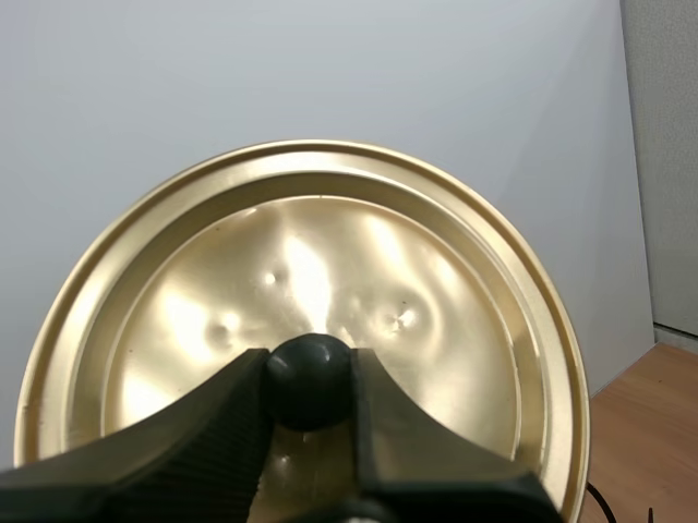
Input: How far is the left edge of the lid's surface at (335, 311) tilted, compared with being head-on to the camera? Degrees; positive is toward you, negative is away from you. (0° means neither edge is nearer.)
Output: -2
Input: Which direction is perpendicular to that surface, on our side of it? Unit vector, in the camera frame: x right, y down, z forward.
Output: (0.00, -0.24, -0.97)
